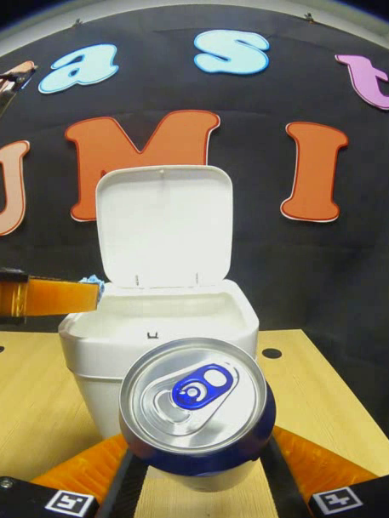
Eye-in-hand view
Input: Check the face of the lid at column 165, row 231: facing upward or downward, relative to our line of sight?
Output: down
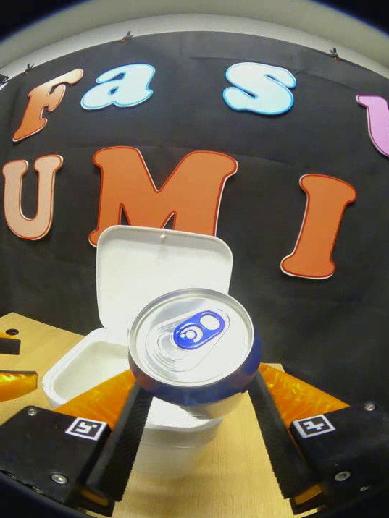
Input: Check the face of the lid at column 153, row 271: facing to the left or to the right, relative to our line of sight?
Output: left
